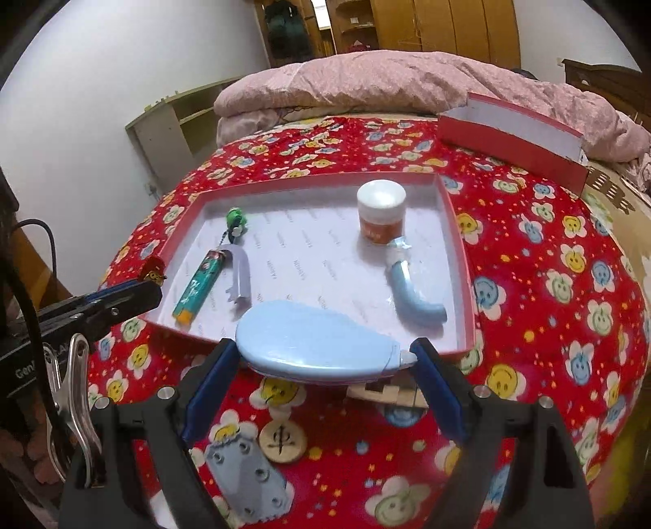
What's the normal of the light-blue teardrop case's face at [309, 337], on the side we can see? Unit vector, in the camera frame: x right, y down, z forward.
[0.02, -0.71, -0.70]

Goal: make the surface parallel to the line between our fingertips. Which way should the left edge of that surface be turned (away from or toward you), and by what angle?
Turn it 1° away from me

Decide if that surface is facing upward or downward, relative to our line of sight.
Up

